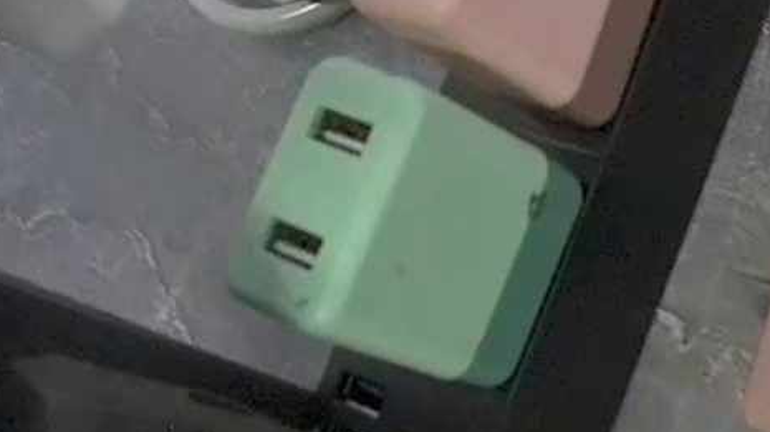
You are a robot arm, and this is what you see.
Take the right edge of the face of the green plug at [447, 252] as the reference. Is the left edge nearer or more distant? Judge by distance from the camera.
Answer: Nearer
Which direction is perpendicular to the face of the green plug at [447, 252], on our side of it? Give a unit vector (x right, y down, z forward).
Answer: (0.49, 0.24, -0.84)
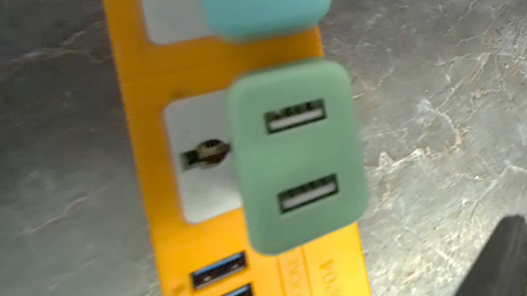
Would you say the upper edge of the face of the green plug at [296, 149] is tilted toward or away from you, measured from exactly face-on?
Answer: Toward
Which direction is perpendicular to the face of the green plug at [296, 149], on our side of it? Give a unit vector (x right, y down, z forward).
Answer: (0.03, 0.16, -0.99)
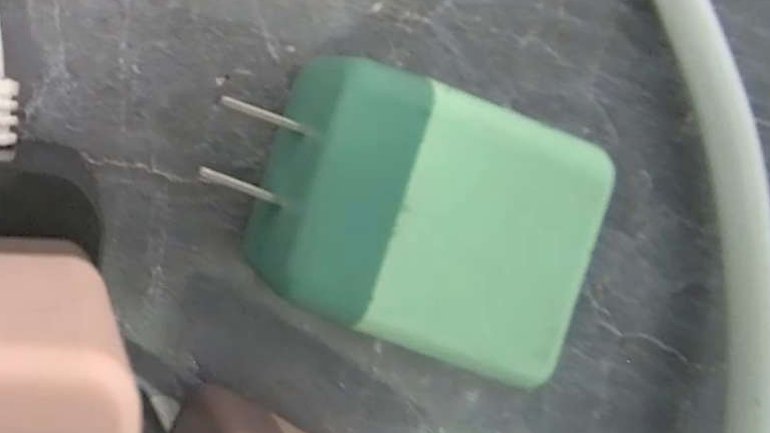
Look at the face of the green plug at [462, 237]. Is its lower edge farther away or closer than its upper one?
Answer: Farther away
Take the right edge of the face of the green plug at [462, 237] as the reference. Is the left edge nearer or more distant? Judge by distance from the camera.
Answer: Nearer
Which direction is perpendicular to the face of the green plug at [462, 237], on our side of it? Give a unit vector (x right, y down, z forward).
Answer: (0.44, 0.18, -0.88)
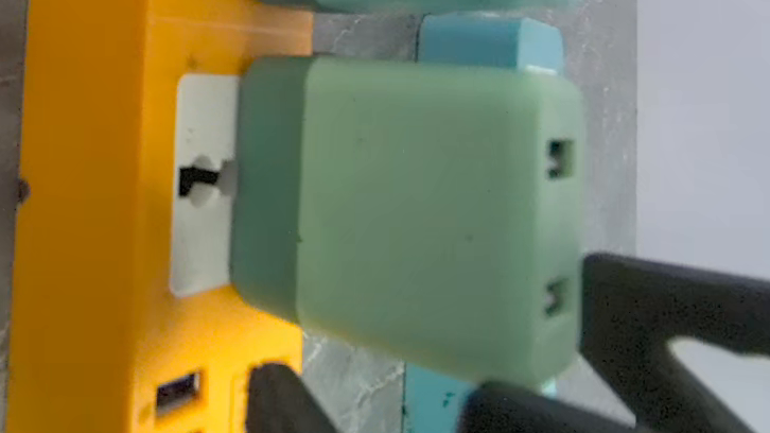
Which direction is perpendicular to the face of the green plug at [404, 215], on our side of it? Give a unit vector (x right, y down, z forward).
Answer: (-0.42, 0.10, -0.90)
